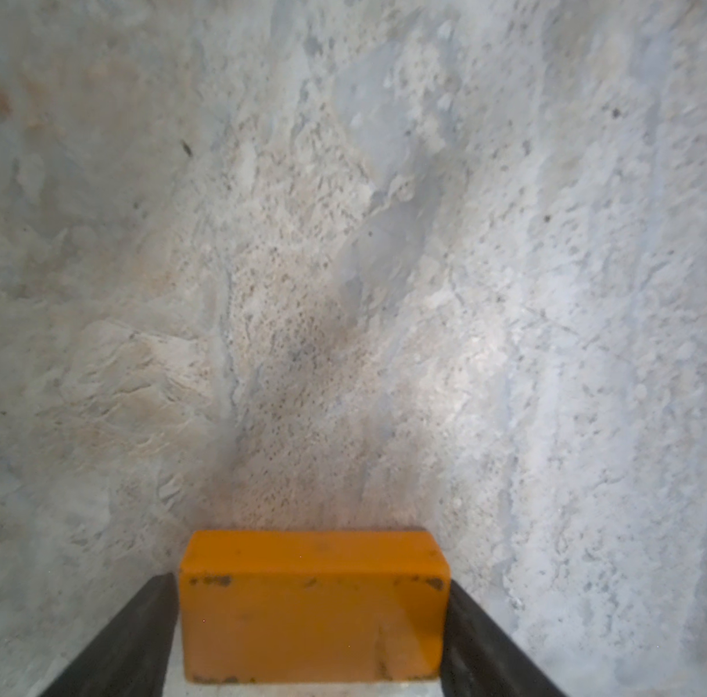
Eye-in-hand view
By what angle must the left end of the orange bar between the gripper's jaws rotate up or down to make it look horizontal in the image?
turn it 3 degrees up
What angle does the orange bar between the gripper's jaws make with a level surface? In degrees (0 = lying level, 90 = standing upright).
0 degrees
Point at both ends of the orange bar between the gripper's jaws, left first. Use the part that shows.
[175, 617] and [455, 604]
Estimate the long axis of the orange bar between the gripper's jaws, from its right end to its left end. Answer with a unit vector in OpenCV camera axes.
[-0.99, 0.03, -0.15]
